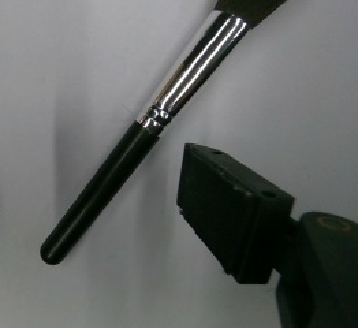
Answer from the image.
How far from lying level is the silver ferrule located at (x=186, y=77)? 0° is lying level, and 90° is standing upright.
1 deg
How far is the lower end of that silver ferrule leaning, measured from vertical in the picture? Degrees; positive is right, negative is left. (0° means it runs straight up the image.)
-37
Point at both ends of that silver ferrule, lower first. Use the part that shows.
(x=147, y=129) and (x=234, y=14)
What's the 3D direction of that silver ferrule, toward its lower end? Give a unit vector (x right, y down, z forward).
[-0.61, 0.79, 0.07]
